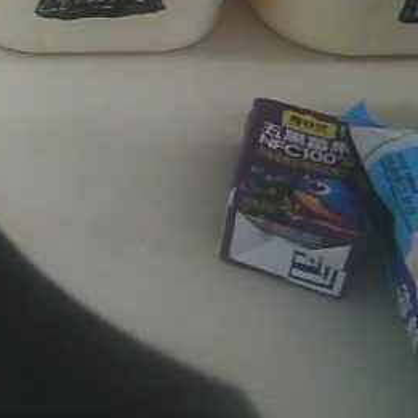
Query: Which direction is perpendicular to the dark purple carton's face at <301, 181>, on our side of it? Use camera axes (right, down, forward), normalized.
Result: (0.21, -0.73, -0.65)
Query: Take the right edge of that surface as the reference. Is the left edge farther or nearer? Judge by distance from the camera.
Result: Nearer
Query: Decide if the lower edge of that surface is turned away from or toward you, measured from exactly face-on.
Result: Toward
